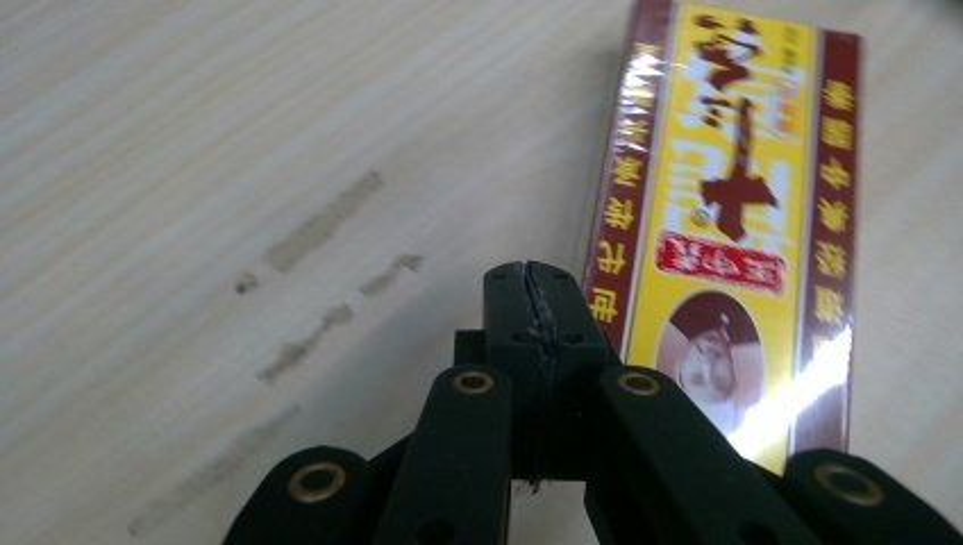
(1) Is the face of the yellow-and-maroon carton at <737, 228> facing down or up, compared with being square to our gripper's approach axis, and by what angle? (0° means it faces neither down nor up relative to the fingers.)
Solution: Up by 30°
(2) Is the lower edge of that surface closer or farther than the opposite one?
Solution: Closer
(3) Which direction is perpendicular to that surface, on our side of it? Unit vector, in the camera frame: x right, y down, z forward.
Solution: x=-0.03, y=-0.22, z=-0.98
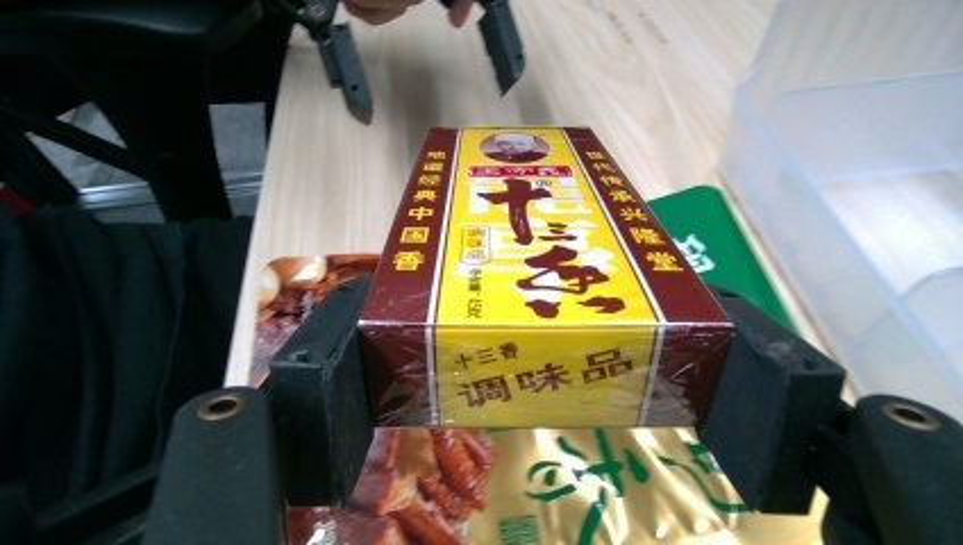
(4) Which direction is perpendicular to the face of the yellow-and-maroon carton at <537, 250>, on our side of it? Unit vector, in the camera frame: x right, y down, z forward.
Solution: x=0.00, y=-0.84, z=-0.55
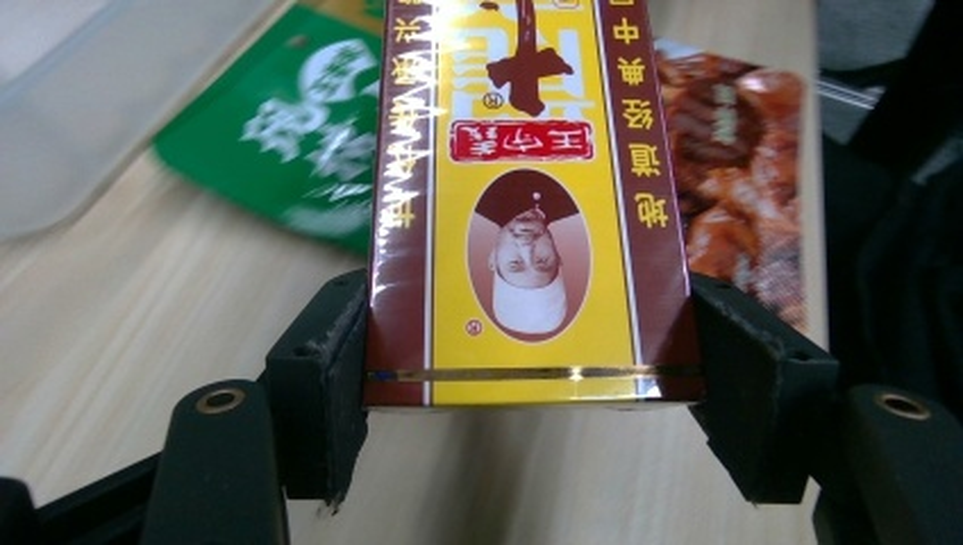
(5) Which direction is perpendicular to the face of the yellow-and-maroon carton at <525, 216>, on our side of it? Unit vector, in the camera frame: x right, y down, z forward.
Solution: x=0.00, y=-0.32, z=-0.95
